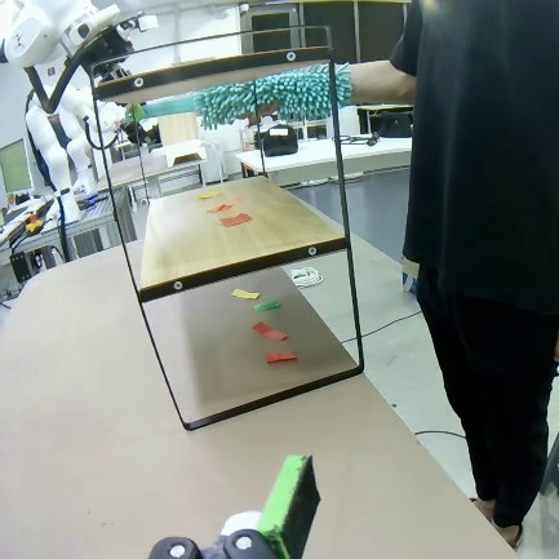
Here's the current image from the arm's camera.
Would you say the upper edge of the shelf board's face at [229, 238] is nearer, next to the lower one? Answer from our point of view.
nope
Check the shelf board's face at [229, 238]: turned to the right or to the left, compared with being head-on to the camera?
to the left
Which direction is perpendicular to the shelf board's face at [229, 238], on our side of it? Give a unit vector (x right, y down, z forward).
(-0.16, -0.91, -0.39)
